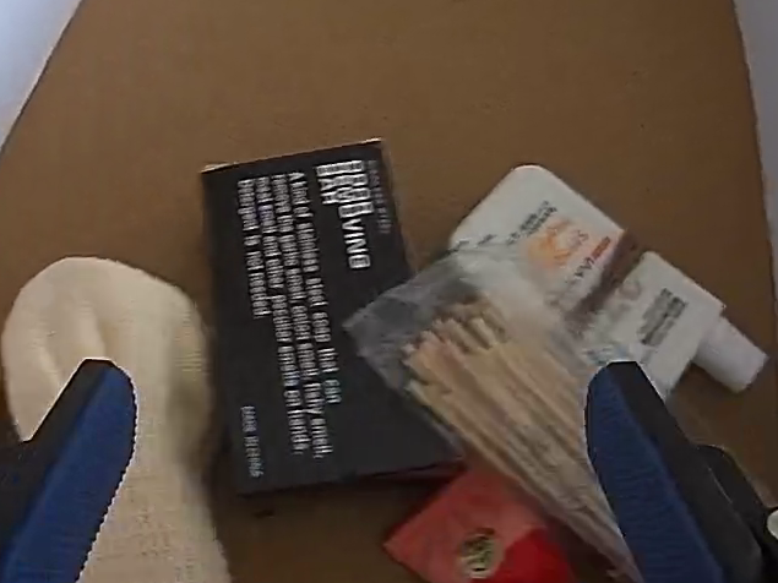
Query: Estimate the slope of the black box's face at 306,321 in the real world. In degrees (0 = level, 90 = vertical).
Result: 4 degrees
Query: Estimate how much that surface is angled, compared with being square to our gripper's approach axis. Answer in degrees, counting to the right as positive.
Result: -3
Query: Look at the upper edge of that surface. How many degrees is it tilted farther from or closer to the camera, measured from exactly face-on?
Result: 18 degrees farther
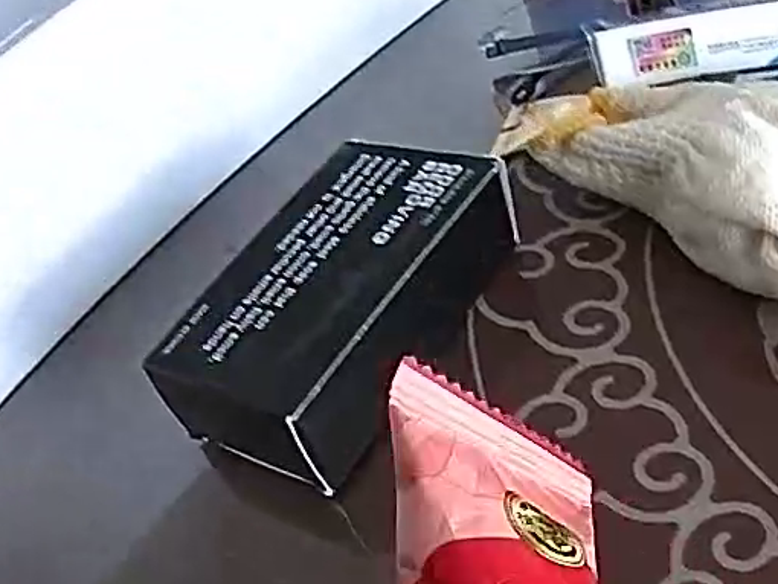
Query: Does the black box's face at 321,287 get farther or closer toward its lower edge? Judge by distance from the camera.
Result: closer
